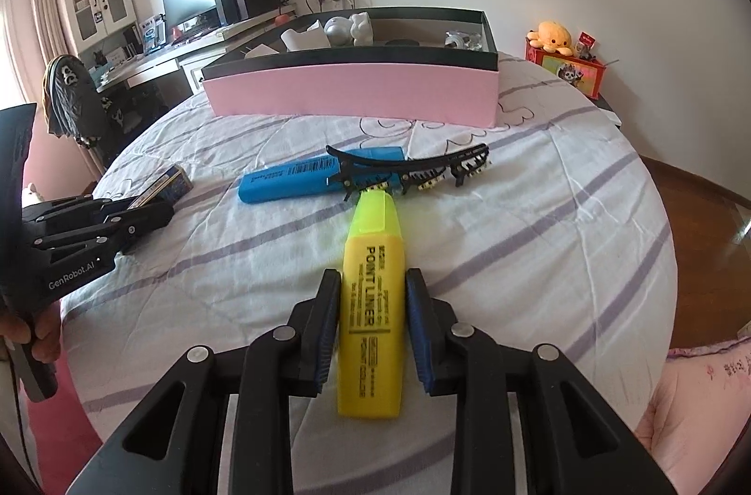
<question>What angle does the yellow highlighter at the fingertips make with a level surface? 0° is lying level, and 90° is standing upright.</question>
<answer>9°</answer>
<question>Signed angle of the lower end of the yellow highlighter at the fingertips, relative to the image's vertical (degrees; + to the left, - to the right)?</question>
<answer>2</answer>
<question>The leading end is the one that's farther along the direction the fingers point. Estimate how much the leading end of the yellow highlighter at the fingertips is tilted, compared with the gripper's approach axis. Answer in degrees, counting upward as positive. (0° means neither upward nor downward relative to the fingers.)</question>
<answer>40</answer>
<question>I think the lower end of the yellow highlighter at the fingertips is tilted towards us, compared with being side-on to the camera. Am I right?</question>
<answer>yes</answer>
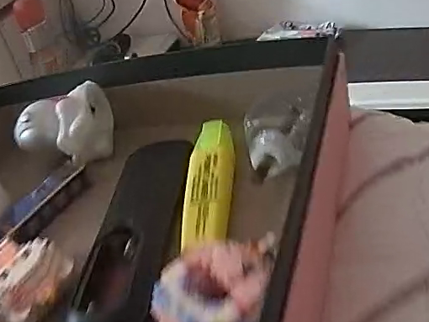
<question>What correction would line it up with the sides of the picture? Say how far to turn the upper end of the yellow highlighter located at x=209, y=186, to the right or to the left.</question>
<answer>turn it to the left by 7°</answer>
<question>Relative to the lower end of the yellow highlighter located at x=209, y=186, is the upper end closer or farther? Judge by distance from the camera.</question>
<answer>farther</answer>
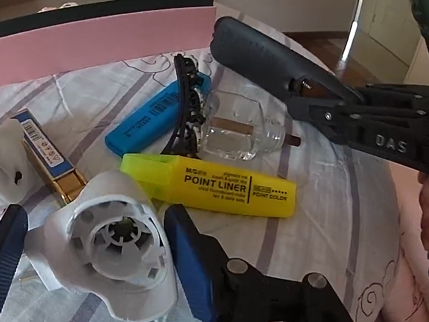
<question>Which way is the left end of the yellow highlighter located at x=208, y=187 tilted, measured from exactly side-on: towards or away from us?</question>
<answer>towards us</answer>
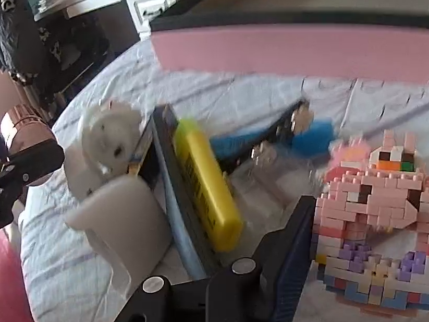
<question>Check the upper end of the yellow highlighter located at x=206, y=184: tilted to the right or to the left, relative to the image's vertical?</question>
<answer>to the left</answer>
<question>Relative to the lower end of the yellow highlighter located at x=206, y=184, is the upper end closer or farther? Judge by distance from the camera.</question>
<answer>farther</answer>
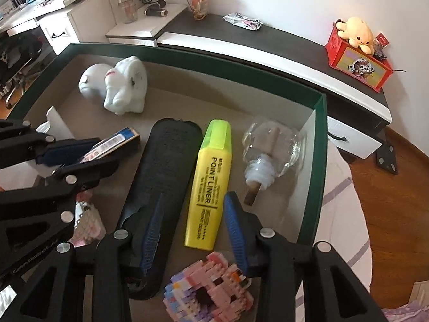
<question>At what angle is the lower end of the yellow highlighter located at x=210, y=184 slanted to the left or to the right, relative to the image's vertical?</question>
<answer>to the left by 10°</answer>
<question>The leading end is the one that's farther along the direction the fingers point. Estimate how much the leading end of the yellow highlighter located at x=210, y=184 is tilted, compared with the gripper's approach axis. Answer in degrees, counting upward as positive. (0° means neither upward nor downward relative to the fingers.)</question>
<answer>52</answer>
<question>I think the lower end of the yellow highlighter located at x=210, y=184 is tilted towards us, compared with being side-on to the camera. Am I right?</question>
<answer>yes</answer>
